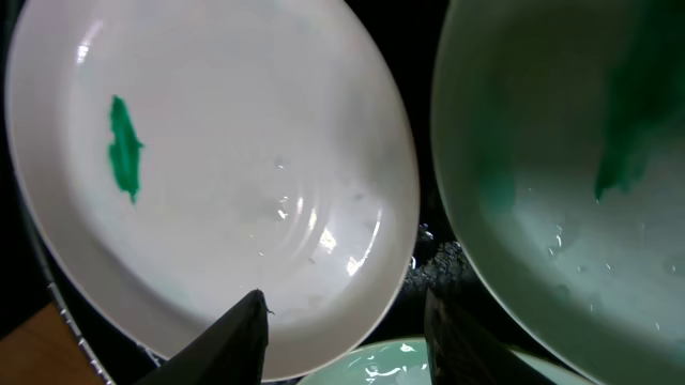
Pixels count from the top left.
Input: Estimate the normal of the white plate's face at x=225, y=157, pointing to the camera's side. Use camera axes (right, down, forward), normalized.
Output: (-0.29, 0.28, -0.91)
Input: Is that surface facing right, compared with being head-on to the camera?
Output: nope
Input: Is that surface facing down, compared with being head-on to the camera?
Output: yep
